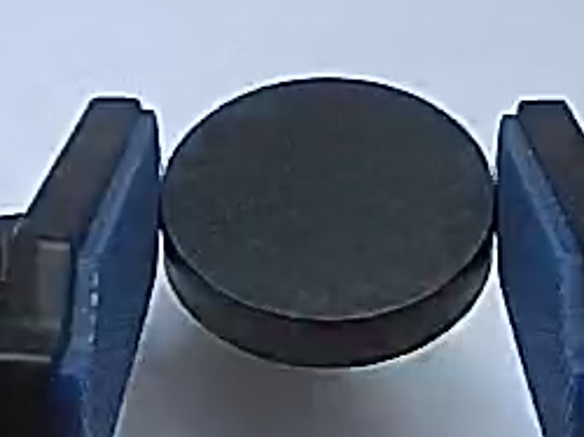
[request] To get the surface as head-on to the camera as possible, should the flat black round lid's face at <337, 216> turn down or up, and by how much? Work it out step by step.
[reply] Normal (right, down, forward): [0.00, -0.62, -0.79]
Result: turn it 38 degrees down
